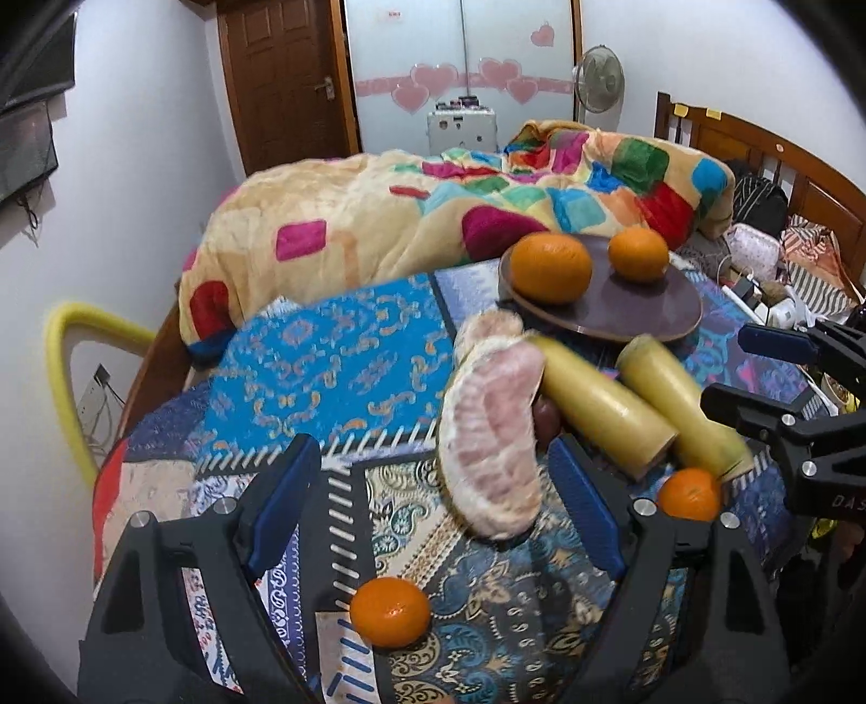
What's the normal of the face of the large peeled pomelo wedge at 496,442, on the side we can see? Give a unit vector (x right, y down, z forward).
[-0.01, -0.56, -0.83]

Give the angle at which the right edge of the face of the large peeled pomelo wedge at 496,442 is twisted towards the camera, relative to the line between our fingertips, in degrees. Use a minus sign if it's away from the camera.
1

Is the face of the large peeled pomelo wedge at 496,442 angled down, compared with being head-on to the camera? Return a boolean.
False

